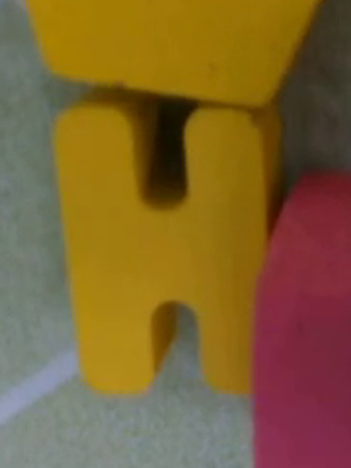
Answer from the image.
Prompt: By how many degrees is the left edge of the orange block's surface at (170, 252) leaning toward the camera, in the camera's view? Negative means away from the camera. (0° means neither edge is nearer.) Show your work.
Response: Normal (right, down, forward): [-0.27, 0.33, -0.90]
Result: -17

